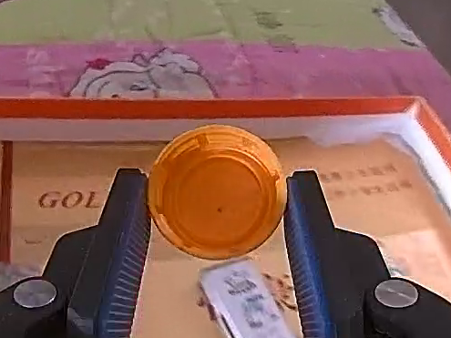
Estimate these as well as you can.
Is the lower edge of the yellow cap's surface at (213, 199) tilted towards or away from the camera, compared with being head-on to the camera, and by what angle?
away by 11 degrees
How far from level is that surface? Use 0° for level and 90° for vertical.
53 degrees
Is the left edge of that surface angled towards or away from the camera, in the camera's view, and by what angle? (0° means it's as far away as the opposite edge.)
0 degrees
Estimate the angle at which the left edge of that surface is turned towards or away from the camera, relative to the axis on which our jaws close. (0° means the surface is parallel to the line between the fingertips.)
0 degrees
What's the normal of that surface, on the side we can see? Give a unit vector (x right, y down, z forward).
[0.01, 0.13, -0.99]
